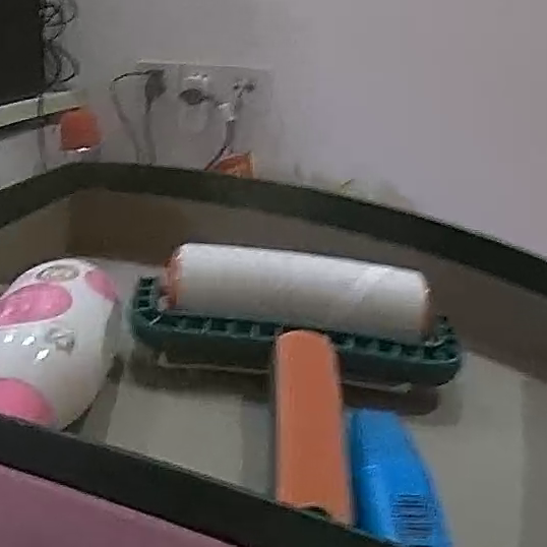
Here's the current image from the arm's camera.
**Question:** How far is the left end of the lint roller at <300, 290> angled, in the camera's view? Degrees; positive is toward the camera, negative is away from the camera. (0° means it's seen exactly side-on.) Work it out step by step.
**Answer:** Ends: left <165, 275>; right <432, 315>
Axis, right to left (right, down, forward): (-0.99, -0.12, -0.03)
Result: 4

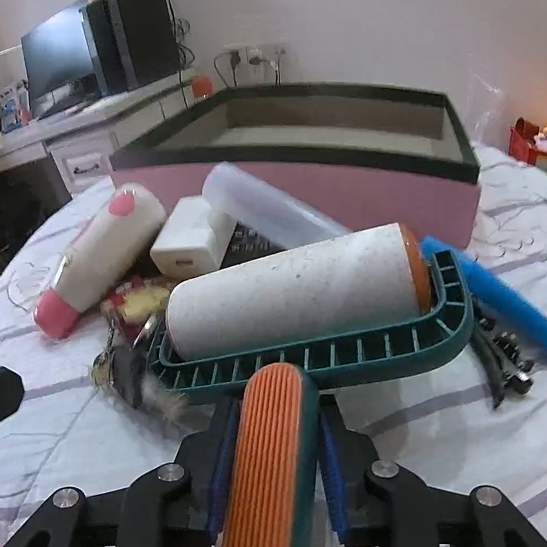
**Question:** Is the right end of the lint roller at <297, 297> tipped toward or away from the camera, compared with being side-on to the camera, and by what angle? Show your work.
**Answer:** Ends: right <426, 264>; left <167, 330>
Axis, left to right (right, down, forward): (0.93, -0.26, -0.27)
Result: 15 degrees toward the camera

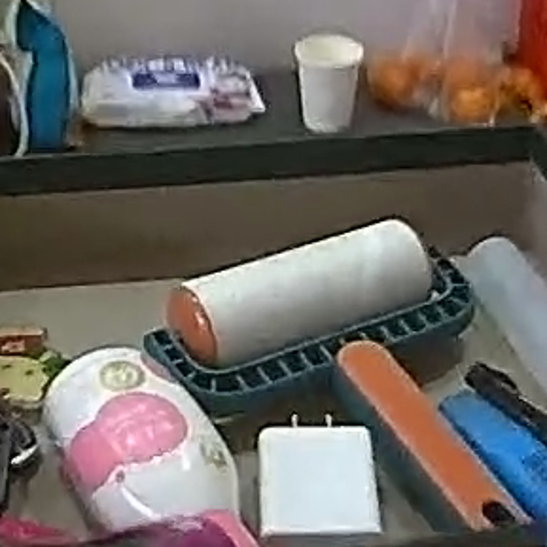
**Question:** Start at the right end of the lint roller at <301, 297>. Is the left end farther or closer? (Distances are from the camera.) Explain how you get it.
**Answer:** Ends: left <172, 339>; right <428, 252>
Axis, right to left (right, down, forward): (-0.87, 0.28, -0.41)
Result: closer

